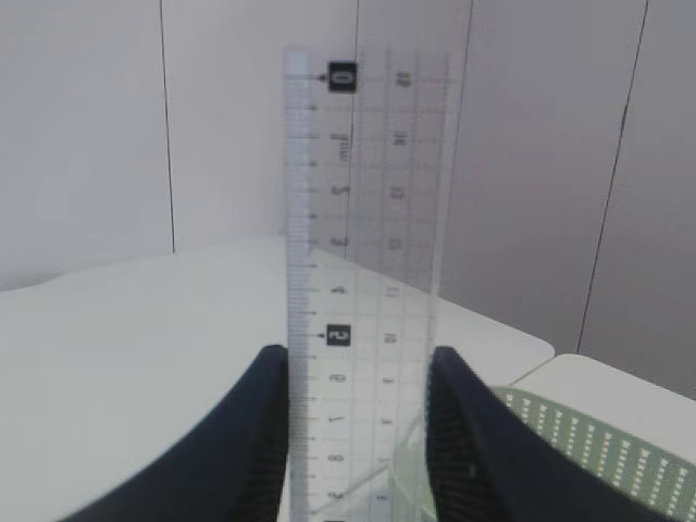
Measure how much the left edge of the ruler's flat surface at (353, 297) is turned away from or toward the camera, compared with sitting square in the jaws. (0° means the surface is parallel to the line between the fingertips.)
Toward the camera by 2 deg.
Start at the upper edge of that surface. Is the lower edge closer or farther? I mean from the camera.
Farther.
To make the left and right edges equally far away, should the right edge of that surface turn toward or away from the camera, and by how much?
Turn it toward the camera by 2 deg.
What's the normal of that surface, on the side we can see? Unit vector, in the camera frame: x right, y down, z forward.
[0.02, 0.35, -0.94]
